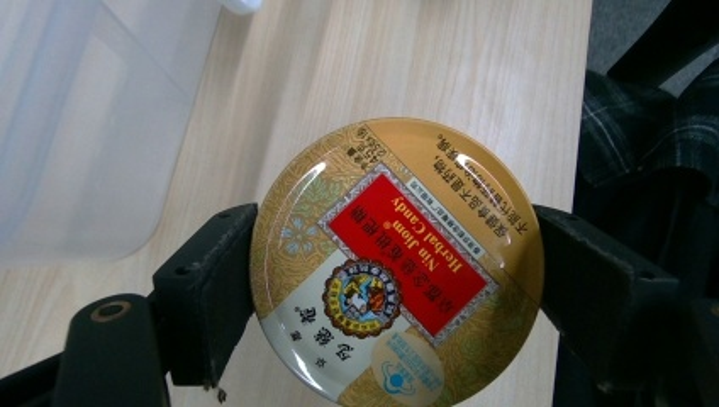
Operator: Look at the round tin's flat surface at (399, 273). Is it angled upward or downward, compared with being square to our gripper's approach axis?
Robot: upward
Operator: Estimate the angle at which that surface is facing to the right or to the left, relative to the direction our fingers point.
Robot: 2° to the right
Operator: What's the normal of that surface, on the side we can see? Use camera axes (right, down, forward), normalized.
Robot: x=0.03, y=-0.05, z=-1.00
